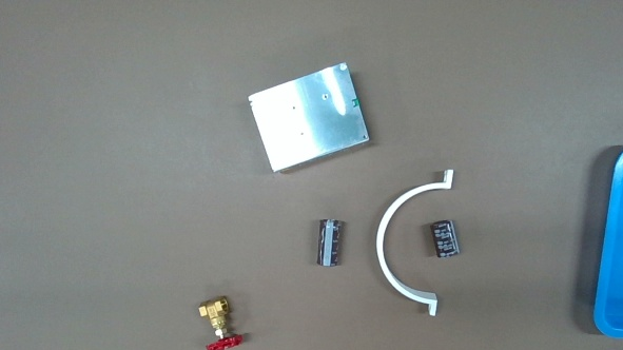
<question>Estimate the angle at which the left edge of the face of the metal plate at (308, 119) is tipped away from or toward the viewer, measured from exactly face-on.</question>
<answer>Away by 6 deg.</answer>
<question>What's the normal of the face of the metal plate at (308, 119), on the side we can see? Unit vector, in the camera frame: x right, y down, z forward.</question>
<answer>x=-0.09, y=-0.01, z=-1.00</answer>
